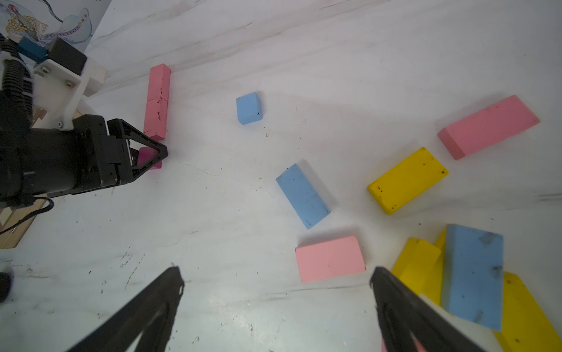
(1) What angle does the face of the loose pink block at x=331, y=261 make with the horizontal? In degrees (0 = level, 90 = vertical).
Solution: 1°.
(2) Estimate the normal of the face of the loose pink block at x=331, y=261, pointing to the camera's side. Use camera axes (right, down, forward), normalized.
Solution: x=-0.25, y=-0.20, z=-0.95
